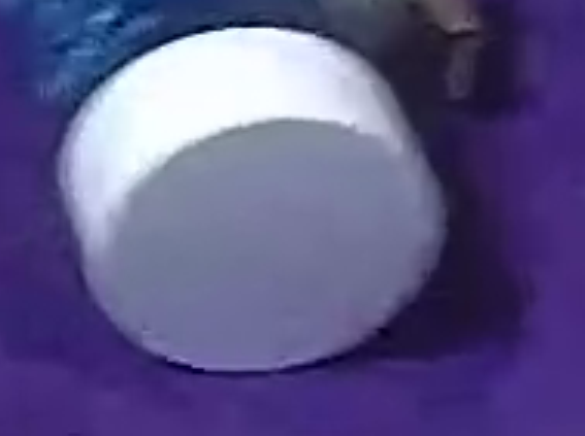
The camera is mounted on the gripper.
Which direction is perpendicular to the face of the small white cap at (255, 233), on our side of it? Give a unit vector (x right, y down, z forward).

[0.24, 0.62, -0.75]

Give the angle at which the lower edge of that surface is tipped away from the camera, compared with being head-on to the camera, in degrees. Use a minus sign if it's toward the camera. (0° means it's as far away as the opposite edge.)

40

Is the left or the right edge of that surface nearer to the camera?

left

